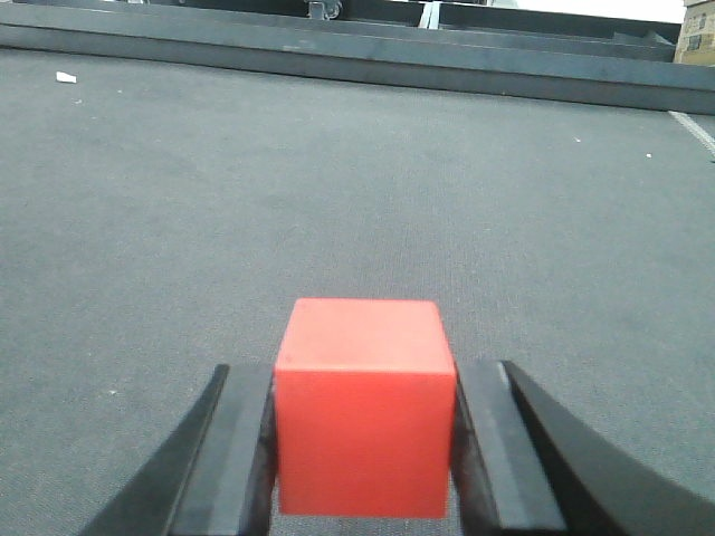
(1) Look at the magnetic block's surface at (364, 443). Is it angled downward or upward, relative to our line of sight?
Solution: downward
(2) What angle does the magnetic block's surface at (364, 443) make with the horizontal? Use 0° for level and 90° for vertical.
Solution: 76°
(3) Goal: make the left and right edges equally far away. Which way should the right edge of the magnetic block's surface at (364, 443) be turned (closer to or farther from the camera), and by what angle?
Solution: turn it 2° closer to the camera
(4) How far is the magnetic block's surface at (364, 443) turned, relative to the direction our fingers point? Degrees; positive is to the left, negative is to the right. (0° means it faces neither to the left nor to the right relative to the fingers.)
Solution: 0
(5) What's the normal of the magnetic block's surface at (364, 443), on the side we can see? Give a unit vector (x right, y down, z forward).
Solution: (0.02, 0.37, -0.93)
